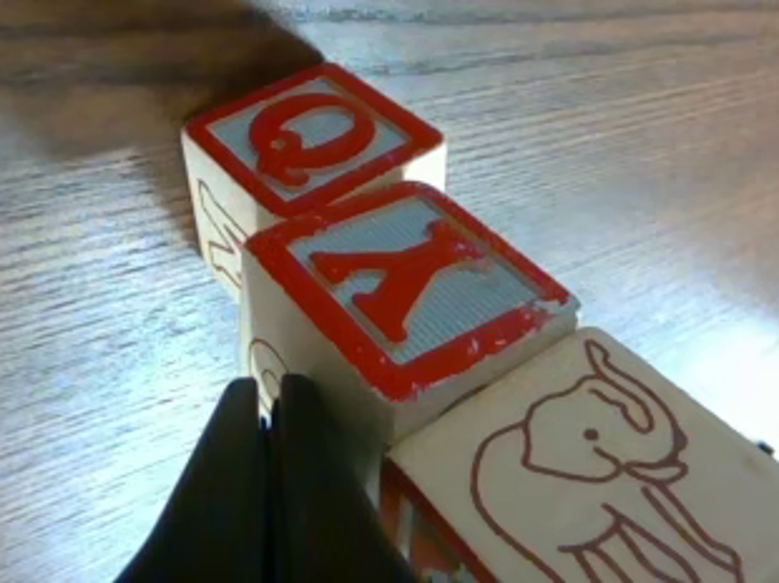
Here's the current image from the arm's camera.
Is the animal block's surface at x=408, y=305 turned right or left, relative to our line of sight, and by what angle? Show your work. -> Normal (right, down, forward): [0.08, -0.69, -0.72]
Result: 8° right.
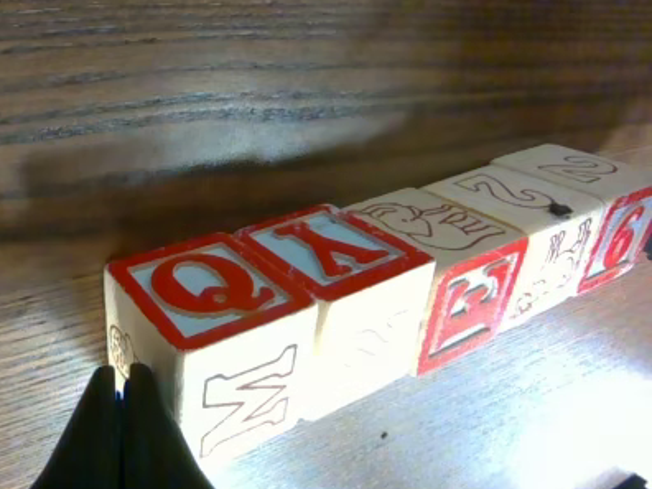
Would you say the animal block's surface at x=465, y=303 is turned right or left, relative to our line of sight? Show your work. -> Normal (right, down, forward): [0.68, 0.43, -0.60]
Result: Right.
